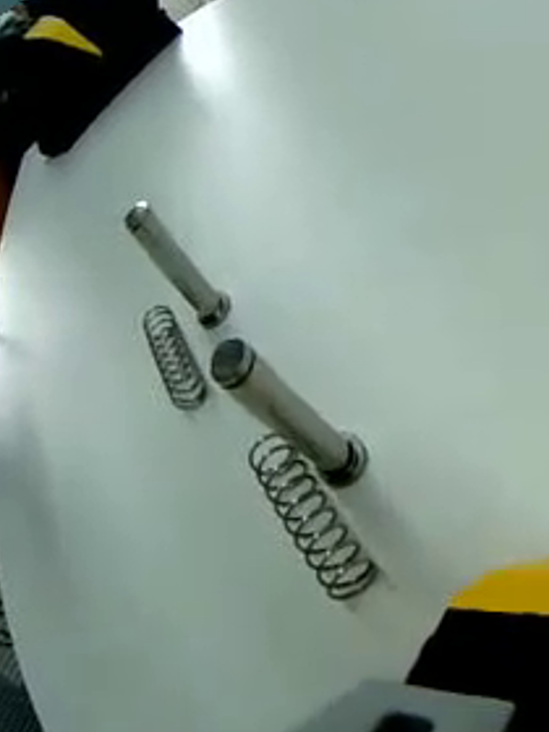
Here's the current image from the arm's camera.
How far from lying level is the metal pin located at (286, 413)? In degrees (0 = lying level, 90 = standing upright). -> 89°
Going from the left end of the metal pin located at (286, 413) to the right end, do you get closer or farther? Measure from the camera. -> farther
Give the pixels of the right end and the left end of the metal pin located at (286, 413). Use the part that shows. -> (361, 474) and (217, 347)
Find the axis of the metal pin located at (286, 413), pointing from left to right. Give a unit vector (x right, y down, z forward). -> [0.52, 0.50, 0.69]
